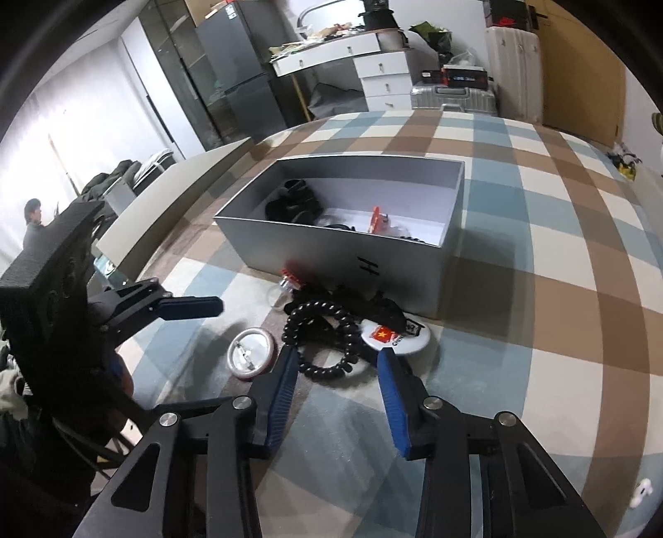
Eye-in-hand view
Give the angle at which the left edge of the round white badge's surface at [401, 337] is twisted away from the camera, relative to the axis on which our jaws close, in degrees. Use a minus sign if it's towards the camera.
-1
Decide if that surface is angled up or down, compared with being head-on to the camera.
Up
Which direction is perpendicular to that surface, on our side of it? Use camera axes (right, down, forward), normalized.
[0.01, -0.88, -0.47]
